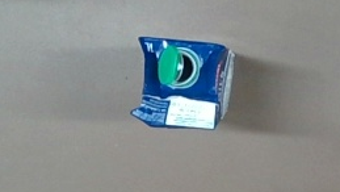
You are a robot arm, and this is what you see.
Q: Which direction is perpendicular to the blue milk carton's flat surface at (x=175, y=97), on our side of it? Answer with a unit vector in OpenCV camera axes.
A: (-0.11, -0.15, -0.98)
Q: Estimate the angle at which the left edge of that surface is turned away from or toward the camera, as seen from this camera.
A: away from the camera by 6 degrees
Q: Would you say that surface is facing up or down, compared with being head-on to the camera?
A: up
